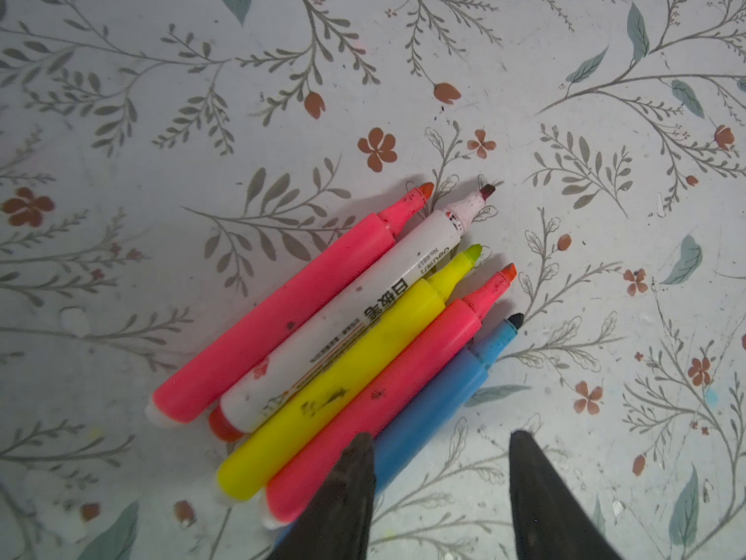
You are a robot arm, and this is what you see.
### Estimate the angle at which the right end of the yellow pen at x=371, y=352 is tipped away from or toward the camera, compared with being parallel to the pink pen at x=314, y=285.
Away by 1°.

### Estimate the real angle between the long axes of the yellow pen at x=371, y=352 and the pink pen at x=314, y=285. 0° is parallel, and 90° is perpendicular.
2°.

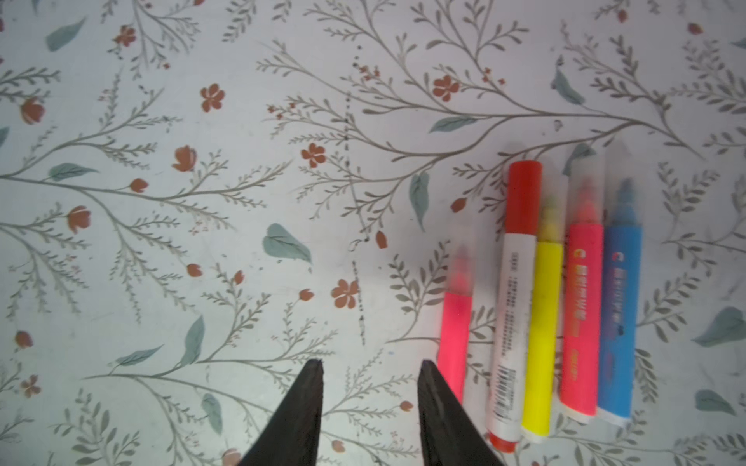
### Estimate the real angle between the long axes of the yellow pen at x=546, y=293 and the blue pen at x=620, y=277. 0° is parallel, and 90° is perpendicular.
2°.

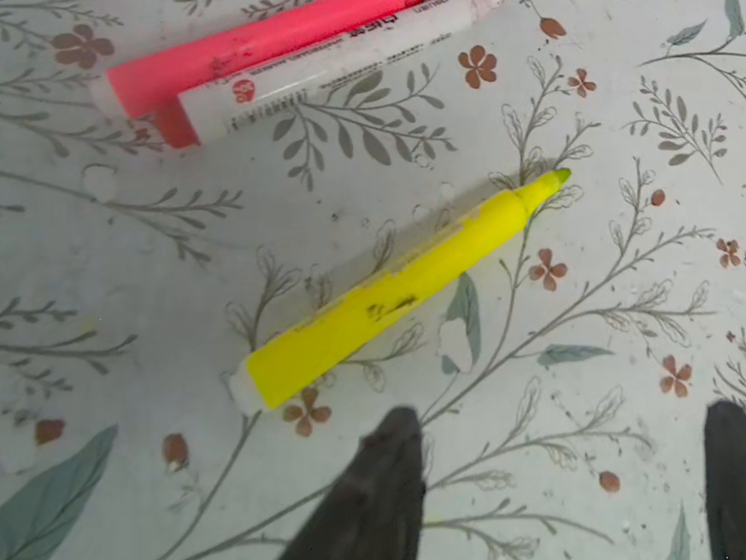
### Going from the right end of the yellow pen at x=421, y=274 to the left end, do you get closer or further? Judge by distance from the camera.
Closer.

